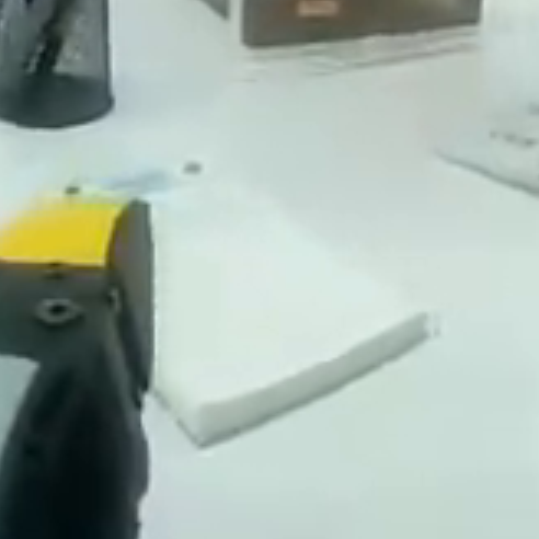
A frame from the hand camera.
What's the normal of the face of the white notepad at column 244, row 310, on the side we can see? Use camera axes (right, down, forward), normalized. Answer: x=-0.01, y=-0.80, z=-0.59
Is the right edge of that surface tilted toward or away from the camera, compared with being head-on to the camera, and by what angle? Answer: 3° toward
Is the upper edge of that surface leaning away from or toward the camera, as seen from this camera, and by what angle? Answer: 50° away
